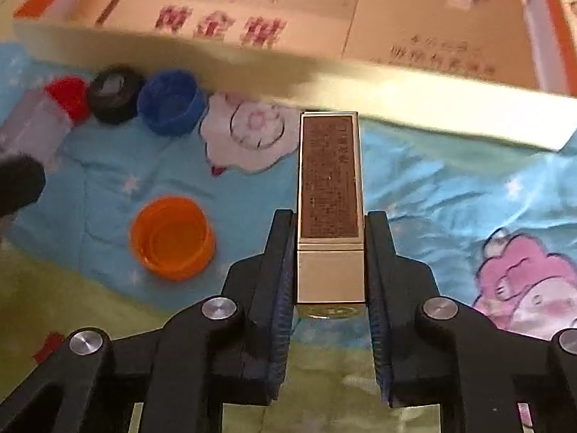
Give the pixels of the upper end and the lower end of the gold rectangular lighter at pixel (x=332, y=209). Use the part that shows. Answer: (x=333, y=112) and (x=330, y=305)
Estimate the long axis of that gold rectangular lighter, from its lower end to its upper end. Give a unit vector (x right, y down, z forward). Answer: x=0.07, y=-0.90, z=0.44
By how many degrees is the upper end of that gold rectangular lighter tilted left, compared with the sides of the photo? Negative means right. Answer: -1
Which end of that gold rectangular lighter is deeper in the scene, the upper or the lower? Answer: the upper end
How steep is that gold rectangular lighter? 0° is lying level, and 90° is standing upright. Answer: 1 degree
